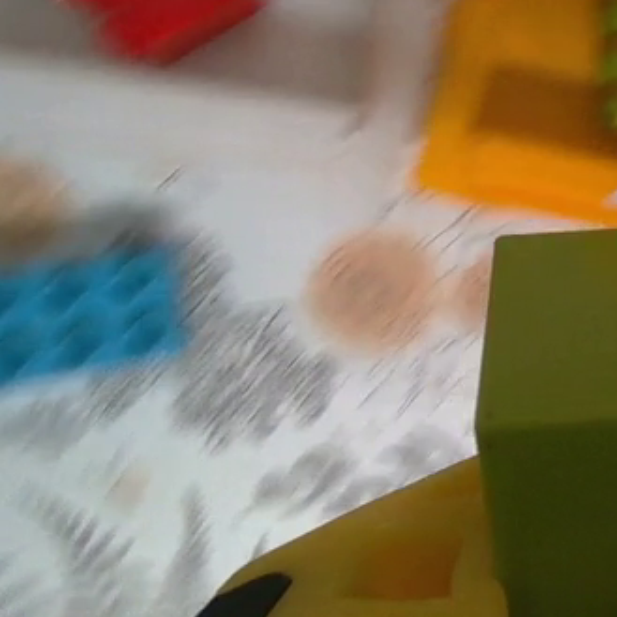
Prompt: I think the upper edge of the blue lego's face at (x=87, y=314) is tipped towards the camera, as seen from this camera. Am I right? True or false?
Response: true

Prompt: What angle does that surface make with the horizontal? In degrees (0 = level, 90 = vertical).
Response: 2 degrees

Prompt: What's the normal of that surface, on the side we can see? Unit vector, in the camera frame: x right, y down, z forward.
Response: (0.02, 0.16, -0.99)

